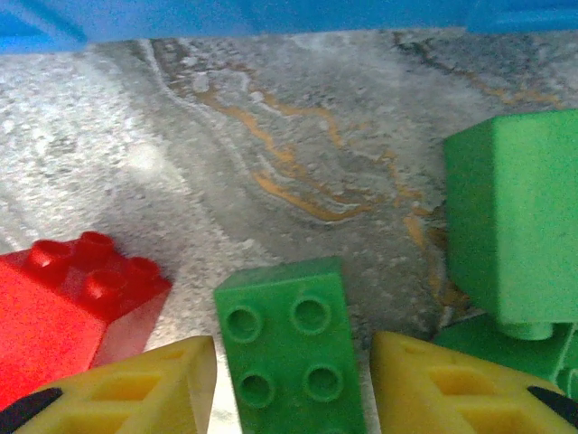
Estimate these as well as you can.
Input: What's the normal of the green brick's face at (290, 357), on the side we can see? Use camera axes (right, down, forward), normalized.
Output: x=-0.12, y=0.07, z=-0.99
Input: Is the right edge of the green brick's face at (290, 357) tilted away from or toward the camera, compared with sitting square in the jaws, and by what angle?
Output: 7° toward
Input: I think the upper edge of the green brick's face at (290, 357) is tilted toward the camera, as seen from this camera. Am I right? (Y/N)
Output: Y
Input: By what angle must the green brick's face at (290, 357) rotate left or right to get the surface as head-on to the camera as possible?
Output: turn it 8° right
